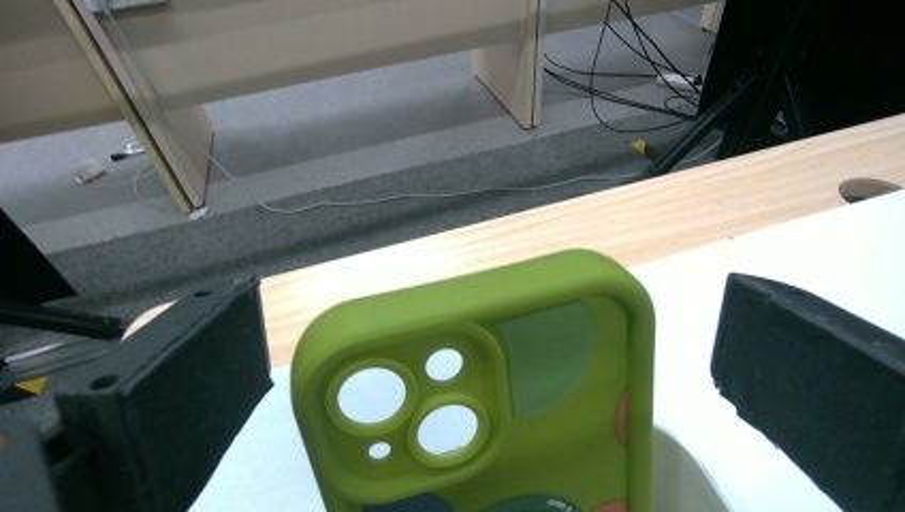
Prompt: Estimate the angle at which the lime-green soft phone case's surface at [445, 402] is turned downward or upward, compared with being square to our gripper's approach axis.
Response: Downward by 1 deg

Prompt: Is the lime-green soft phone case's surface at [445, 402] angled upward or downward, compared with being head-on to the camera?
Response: Downward

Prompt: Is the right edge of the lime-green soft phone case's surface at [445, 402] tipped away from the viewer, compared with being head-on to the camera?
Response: Yes

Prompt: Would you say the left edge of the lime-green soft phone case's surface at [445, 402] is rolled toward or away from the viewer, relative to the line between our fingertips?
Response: Toward the viewer

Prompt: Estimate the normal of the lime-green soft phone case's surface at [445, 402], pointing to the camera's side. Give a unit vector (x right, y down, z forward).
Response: x=0.26, y=0.33, z=-0.91

